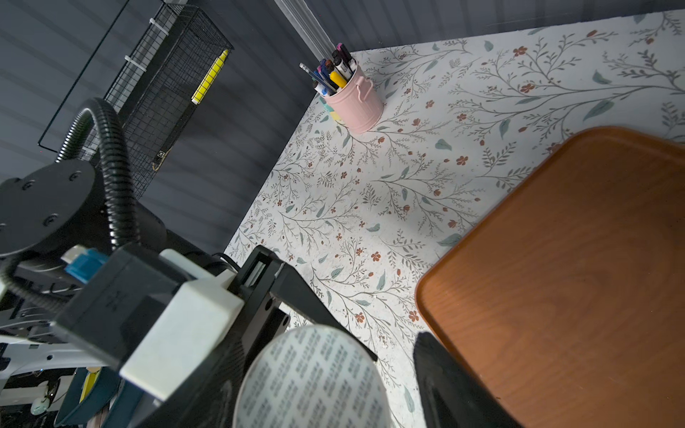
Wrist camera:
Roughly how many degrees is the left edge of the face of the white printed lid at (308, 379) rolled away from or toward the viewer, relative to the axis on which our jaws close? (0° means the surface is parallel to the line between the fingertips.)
Toward the viewer by 5 degrees
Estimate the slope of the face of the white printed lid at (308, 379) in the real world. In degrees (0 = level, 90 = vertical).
42 degrees
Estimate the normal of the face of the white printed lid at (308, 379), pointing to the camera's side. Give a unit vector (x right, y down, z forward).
(0.12, -0.48, -0.87)
